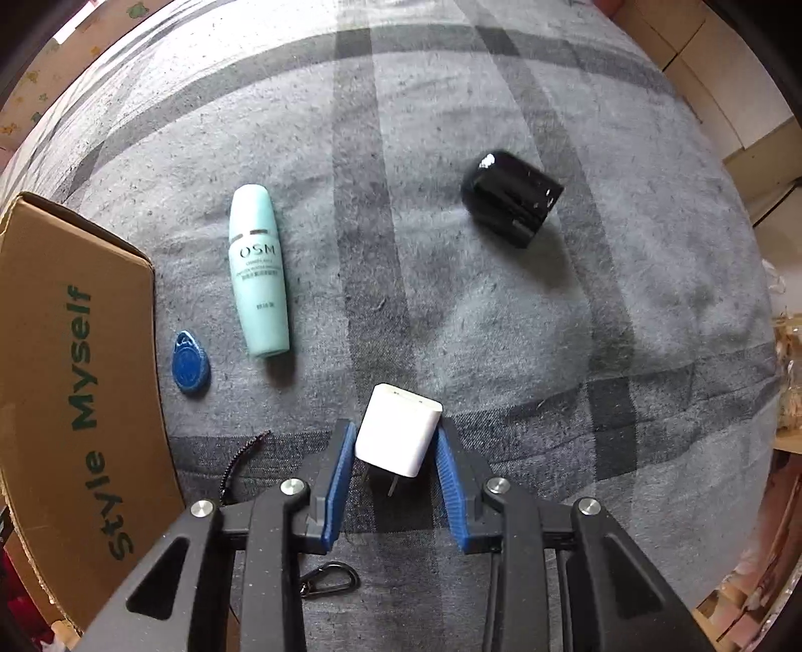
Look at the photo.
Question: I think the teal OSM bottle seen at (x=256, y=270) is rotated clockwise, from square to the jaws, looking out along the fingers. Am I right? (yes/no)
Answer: No

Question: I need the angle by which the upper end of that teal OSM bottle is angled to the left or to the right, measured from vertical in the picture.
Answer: To the left by 9 degrees

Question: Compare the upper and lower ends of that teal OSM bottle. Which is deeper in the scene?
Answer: The upper end

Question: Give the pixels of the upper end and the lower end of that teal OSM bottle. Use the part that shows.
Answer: (x=246, y=184) and (x=273, y=356)

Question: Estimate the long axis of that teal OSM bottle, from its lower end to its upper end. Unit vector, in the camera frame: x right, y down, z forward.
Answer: [-0.26, -0.96, 0.08]

